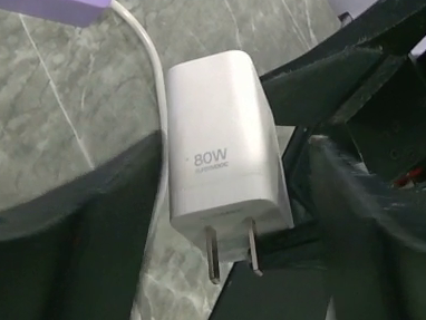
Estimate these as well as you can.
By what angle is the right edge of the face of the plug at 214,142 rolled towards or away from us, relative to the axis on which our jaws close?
12 degrees towards

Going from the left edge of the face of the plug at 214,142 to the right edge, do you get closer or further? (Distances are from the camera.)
closer

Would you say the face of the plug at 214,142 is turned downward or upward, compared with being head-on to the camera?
up

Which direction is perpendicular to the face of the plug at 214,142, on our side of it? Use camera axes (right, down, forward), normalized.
x=-0.29, y=-0.41, z=-0.86

